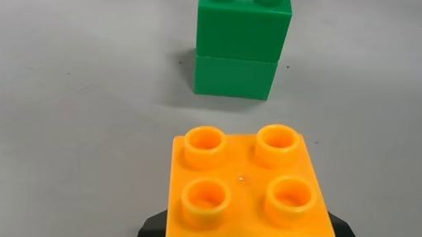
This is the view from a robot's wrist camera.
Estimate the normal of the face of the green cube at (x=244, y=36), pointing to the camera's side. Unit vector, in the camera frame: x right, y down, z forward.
x=-0.03, y=0.66, z=-0.75
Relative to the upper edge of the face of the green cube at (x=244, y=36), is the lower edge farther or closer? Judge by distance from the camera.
Farther.
